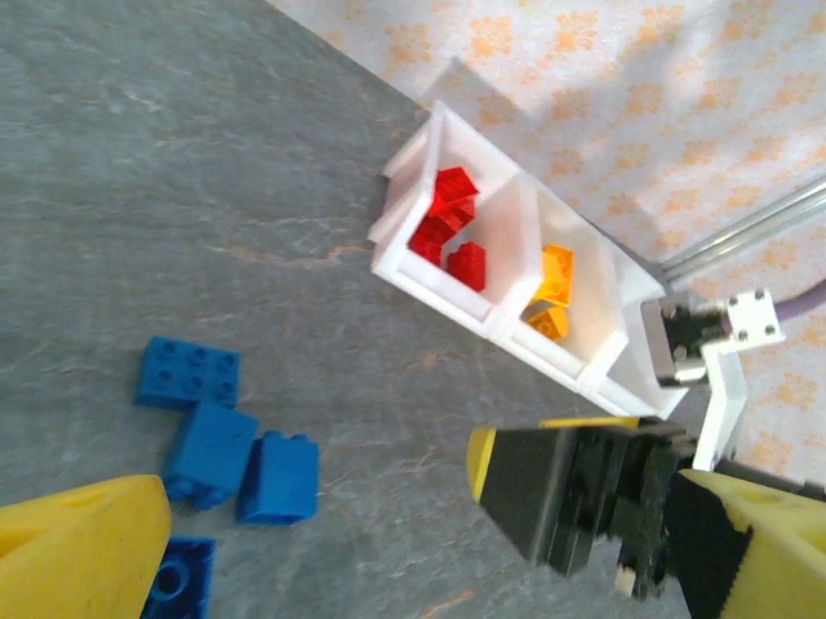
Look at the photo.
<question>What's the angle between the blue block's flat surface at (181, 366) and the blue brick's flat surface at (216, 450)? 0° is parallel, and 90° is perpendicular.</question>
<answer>3 degrees</answer>
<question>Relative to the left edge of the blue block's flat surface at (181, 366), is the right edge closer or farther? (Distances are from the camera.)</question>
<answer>farther</answer>
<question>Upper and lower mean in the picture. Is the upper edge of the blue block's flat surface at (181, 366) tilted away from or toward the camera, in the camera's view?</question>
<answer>away from the camera</answer>
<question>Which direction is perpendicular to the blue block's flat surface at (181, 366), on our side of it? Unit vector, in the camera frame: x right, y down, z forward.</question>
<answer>(0.63, -0.40, -0.67)</answer>
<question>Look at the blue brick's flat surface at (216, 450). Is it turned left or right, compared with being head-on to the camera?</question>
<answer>right</answer>
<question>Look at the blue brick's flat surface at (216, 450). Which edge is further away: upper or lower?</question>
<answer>the upper edge</answer>
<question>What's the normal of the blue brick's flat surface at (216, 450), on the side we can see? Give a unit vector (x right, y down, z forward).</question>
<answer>(0.61, -0.44, -0.65)</answer>
